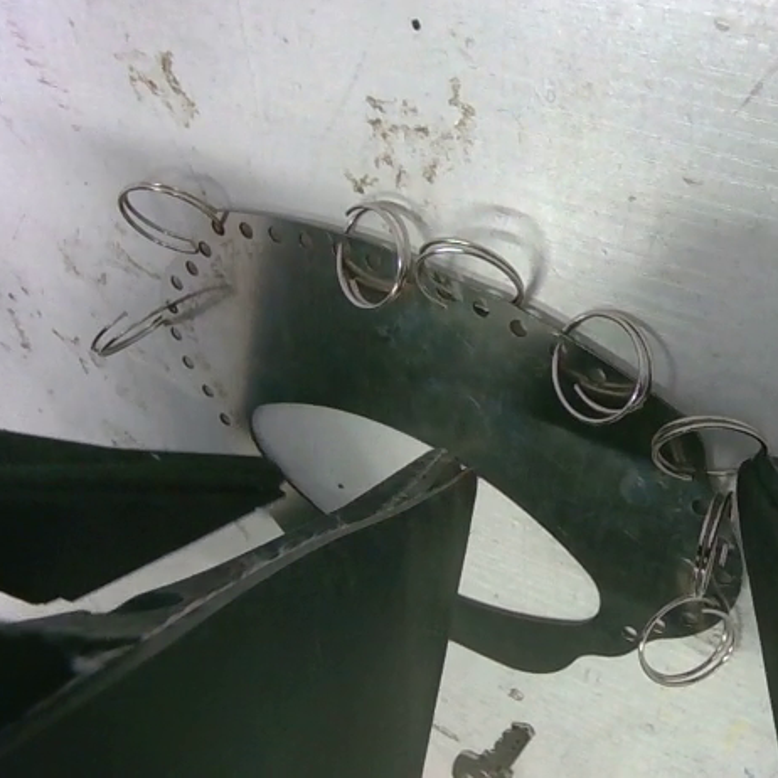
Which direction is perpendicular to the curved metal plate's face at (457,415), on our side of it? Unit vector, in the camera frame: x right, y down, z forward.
(-0.62, 0.45, -0.65)
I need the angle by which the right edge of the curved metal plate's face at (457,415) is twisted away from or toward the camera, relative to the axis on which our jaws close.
24° toward the camera
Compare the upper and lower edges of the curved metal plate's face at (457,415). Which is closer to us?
the upper edge
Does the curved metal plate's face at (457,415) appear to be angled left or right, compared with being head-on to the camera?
left
